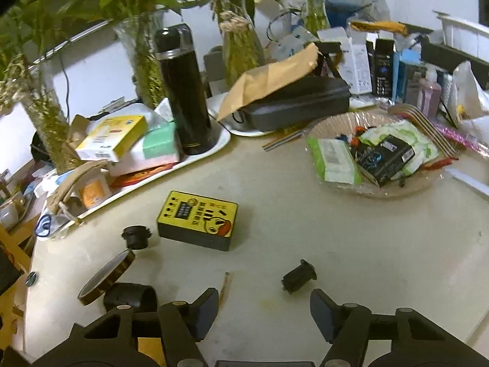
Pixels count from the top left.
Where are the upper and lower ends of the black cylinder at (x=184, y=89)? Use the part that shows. (x=172, y=25) and (x=198, y=154)
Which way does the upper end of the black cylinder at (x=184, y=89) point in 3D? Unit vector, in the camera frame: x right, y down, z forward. (-0.11, -0.78, -0.62)
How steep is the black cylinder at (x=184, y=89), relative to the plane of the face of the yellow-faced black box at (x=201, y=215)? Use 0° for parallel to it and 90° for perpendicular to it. 75 degrees.
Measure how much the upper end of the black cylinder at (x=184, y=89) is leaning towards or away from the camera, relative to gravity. Towards by 1 degree.
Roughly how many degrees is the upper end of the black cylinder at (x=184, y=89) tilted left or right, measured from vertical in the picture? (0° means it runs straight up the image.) Left by 12 degrees.
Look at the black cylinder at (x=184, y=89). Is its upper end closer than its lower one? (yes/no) Yes.
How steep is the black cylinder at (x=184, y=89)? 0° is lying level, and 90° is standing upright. 86 degrees.
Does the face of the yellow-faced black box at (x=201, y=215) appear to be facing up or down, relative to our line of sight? Up.
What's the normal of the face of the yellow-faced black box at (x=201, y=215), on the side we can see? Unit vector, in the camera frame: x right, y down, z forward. (0.14, -0.74, -0.66)
